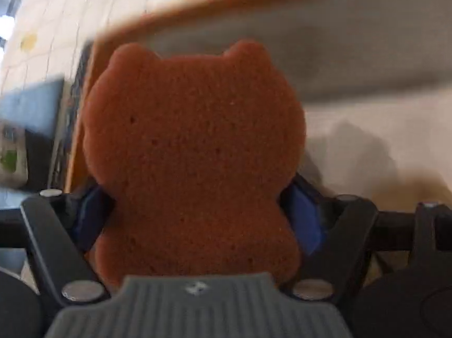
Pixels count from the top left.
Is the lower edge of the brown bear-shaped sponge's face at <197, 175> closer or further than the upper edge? Further.
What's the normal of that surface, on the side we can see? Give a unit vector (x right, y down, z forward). x=0.07, y=0.21, z=-0.98
